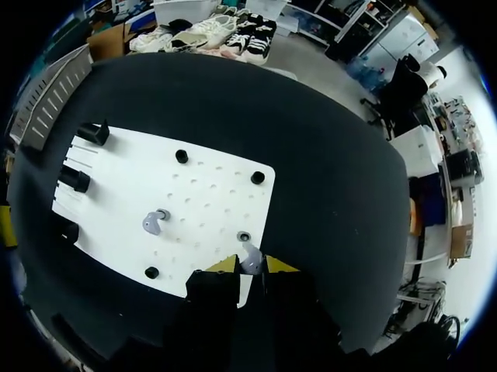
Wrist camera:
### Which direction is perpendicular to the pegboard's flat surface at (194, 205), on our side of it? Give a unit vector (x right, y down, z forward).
x=0.22, y=-0.22, z=-0.95

